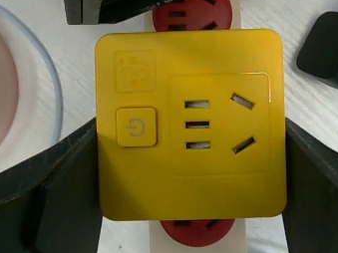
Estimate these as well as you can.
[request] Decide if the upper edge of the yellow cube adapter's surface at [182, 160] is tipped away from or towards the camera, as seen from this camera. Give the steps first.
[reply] Normal (right, down, forward): [-0.06, 0.14, -0.99]
Result: towards the camera
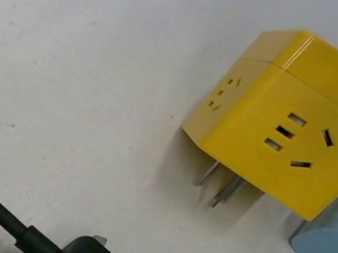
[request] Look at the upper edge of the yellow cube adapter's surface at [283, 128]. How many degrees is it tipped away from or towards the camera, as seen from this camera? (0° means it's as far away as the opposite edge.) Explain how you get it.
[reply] Normal (right, down, forward): [0.18, -0.14, -0.97]
Result: away from the camera by 7°
